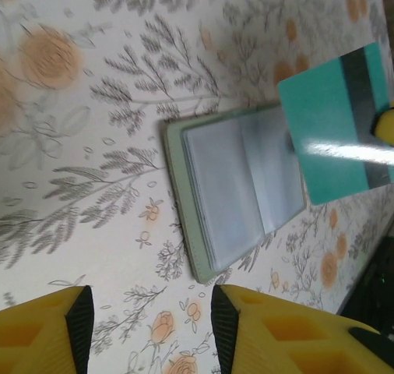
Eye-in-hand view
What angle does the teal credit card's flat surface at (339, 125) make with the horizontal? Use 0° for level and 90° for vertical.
53°

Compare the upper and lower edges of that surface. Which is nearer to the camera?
upper

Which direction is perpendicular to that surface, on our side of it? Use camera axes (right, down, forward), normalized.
x=-0.03, y=0.41, z=-0.91

